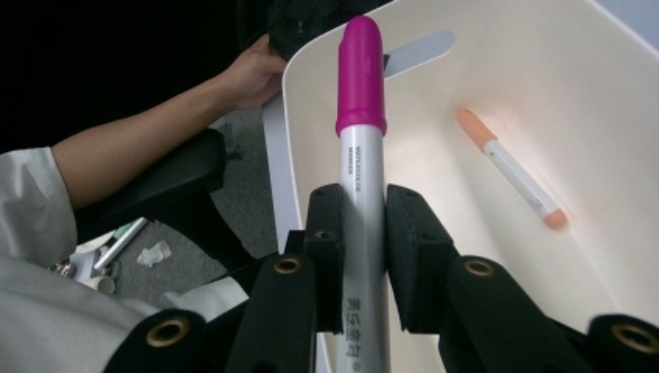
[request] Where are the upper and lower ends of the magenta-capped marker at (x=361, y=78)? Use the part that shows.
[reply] (x=362, y=16) and (x=361, y=134)
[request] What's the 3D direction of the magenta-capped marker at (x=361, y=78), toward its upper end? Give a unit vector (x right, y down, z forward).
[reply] (0.04, -0.93, 0.36)
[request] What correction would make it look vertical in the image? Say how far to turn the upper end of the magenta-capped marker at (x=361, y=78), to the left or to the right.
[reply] 0 degrees.
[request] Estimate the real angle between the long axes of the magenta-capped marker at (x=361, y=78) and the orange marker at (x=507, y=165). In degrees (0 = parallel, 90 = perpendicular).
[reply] 28 degrees.
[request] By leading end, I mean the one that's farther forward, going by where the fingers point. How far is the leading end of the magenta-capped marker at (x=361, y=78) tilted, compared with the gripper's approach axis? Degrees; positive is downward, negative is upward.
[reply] -51
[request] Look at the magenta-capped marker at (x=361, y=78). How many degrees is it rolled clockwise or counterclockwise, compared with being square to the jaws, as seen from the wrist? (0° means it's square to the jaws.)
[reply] CW by 3 degrees.
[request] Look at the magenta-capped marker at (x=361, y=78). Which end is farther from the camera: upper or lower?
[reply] Upper.
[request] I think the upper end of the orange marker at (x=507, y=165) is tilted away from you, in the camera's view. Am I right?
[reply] Yes.
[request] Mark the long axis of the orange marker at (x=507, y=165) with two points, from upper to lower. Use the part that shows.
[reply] (x=458, y=111) and (x=562, y=225)
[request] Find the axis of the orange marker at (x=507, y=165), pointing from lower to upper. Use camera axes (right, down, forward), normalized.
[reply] (-0.36, -0.75, 0.56)
